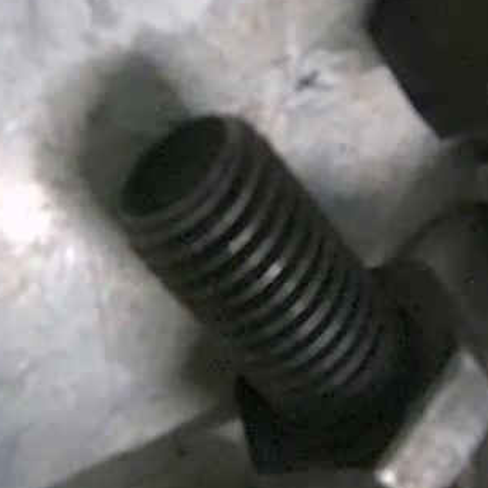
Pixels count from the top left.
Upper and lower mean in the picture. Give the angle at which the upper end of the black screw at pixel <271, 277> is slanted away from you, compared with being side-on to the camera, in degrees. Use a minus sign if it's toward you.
-36
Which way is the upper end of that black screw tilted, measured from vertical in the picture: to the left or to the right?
Left.
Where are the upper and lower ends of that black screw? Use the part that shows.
<158, 140> and <385, 416>
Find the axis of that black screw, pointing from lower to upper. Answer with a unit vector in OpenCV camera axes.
x=-0.56, y=-0.63, z=-0.54
